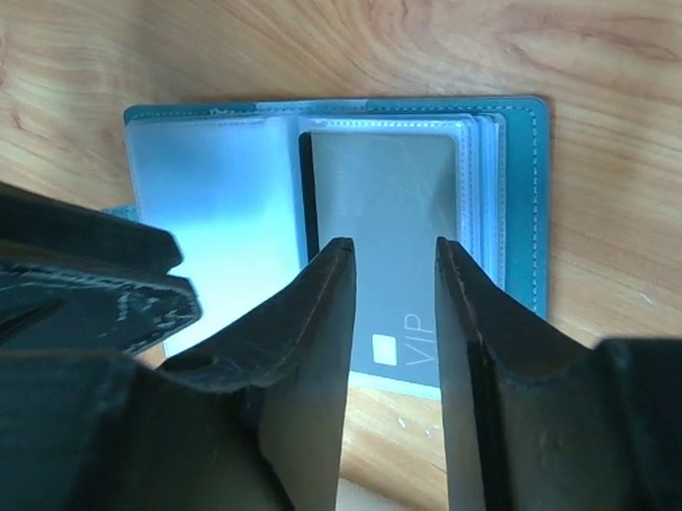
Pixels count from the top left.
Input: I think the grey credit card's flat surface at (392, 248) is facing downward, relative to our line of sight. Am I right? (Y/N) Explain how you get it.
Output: Normal (right, down, forward): x=-0.43, y=0.30, z=-0.85
Result: Y
